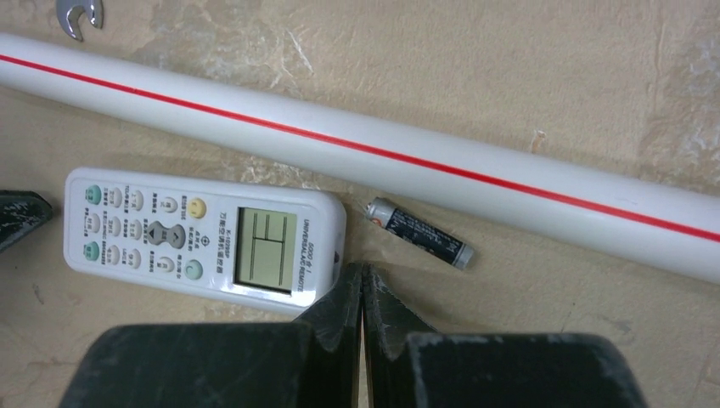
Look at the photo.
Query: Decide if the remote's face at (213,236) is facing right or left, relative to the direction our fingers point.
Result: Left.
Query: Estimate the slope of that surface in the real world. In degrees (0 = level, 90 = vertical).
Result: 0 deg.
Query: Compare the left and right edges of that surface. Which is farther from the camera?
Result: Left.
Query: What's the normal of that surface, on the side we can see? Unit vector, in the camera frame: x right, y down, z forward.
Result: [-0.26, 0.04, -0.96]
